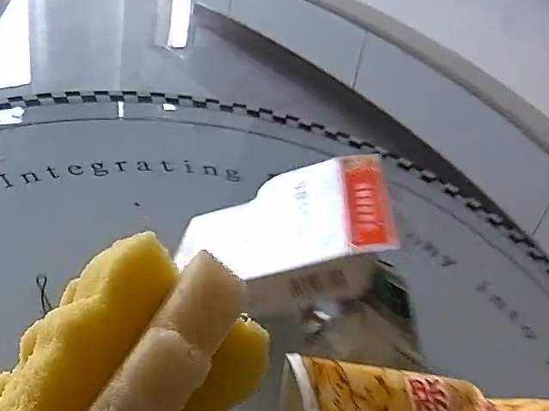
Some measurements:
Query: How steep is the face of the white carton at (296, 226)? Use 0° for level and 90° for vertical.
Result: 39°
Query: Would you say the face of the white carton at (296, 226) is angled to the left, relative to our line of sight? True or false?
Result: true
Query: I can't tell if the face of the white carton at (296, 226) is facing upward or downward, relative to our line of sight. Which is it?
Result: upward
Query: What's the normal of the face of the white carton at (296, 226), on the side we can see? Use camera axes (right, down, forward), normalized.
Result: [-0.38, -0.79, -0.49]
